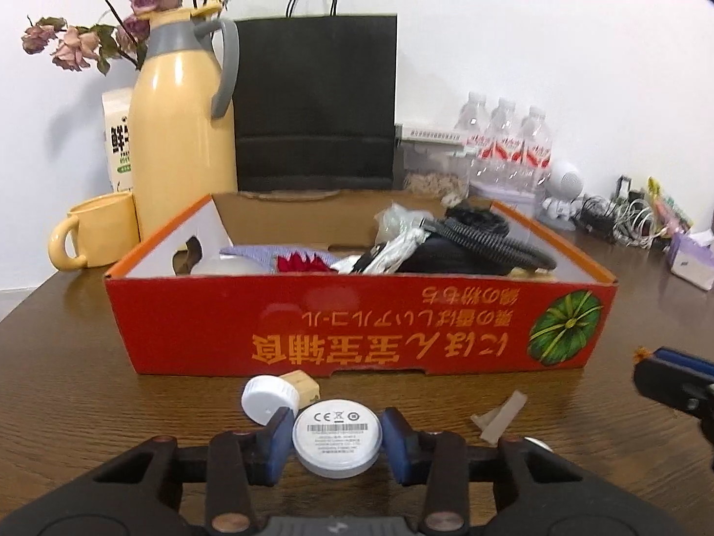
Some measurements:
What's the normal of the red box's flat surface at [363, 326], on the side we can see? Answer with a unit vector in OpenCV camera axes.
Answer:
(0.08, 0.44, -0.89)
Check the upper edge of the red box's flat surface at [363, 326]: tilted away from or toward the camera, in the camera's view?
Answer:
Toward the camera
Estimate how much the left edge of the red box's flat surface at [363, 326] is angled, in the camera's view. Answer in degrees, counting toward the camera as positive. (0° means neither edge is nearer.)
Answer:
6
